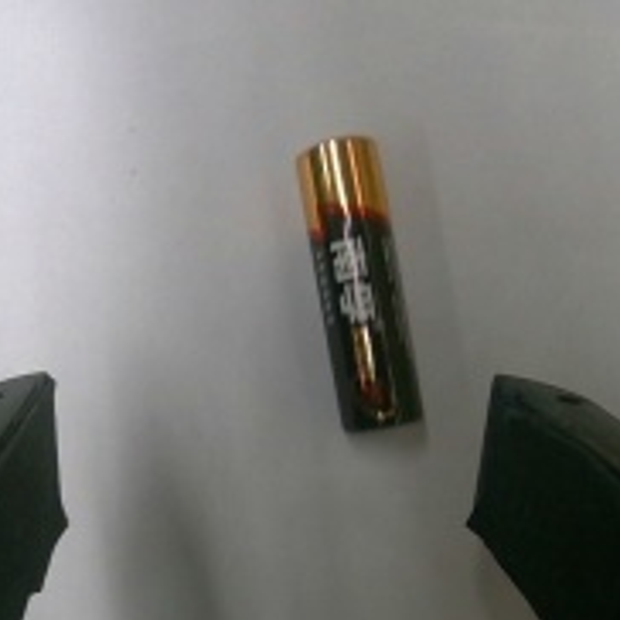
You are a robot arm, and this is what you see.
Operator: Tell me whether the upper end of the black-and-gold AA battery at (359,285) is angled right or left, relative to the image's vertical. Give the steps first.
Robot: Ends: upper (333,139); lower (383,425)
Result: left
